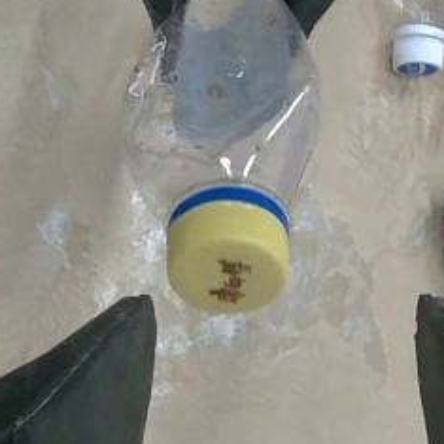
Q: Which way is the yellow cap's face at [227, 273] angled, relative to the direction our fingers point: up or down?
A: up
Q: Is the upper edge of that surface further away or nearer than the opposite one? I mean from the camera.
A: nearer
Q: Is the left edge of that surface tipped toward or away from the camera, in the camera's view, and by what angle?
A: 2° toward
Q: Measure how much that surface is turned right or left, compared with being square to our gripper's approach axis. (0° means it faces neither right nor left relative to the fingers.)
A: 5° right
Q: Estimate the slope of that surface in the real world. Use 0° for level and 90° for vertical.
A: 52°
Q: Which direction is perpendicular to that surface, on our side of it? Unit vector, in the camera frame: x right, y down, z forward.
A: [0.01, 0.65, -0.76]
